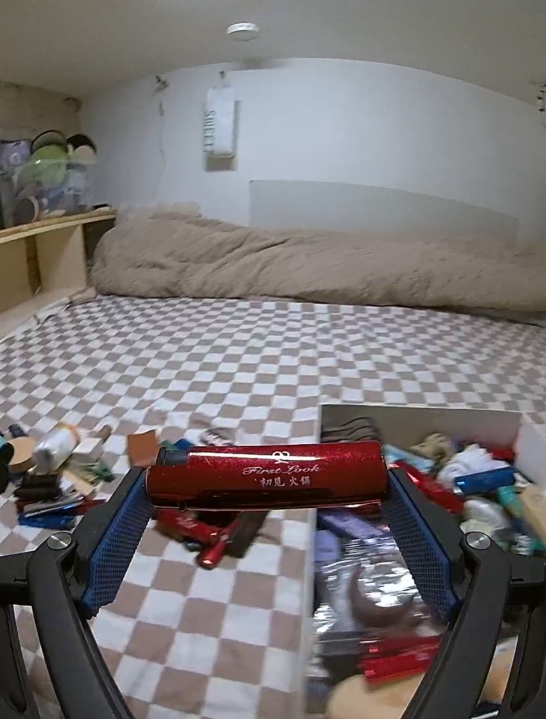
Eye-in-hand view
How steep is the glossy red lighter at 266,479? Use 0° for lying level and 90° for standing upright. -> 0°.
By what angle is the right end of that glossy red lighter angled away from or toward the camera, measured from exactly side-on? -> 2° away.
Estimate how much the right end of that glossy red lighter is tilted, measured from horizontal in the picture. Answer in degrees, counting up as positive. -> 2
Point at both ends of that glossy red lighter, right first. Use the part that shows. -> 386,470 and 146,479
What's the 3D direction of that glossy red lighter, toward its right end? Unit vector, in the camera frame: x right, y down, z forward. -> x=1.00, y=-0.02, z=0.06
